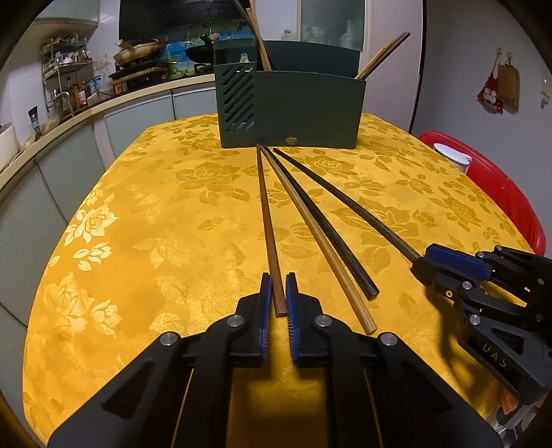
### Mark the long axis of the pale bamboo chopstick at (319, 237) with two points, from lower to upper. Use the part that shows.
(373, 332) and (260, 144)

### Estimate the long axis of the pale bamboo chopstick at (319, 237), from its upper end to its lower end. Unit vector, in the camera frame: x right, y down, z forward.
(0.28, 0.65, -0.71)

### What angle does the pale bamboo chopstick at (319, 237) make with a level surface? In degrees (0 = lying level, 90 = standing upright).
0 degrees

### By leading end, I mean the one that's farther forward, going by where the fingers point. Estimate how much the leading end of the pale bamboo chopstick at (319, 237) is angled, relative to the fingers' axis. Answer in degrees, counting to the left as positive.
18

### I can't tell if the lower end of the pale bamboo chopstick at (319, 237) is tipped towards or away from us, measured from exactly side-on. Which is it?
towards

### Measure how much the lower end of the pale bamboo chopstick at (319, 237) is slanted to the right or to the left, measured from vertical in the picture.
31 degrees right

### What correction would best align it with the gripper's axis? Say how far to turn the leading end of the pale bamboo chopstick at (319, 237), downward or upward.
turn it 28 degrees down

